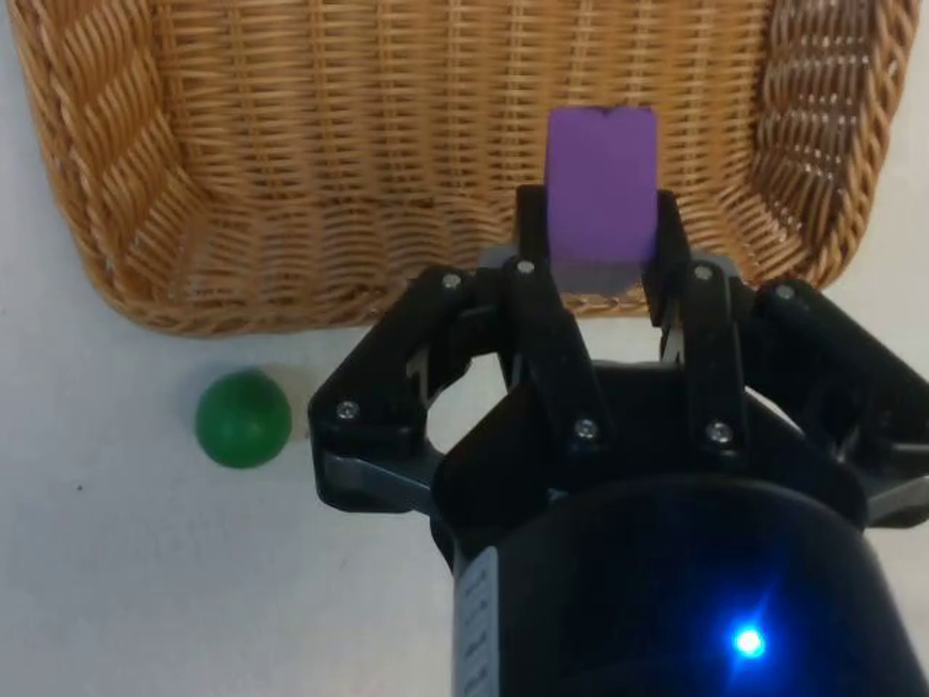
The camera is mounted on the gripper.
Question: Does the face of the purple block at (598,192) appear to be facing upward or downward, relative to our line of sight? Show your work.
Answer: Normal (right, down, forward): (0.01, -0.22, -0.97)
Result: upward

